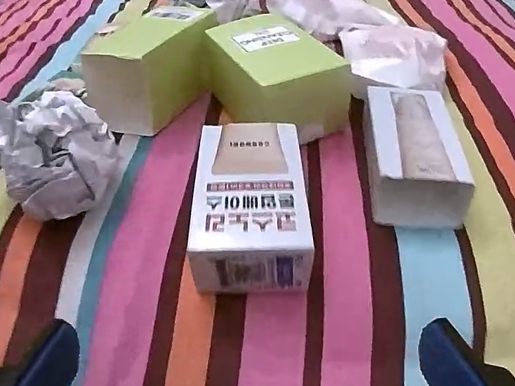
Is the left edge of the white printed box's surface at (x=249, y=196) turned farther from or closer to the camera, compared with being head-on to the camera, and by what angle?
2° farther

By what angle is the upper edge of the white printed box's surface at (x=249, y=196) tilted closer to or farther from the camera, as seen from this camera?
43° farther

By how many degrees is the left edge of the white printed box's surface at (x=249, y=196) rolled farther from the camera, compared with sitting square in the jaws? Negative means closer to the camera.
2

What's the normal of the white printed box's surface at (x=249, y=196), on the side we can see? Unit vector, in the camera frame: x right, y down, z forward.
(-0.01, -0.69, -0.72)

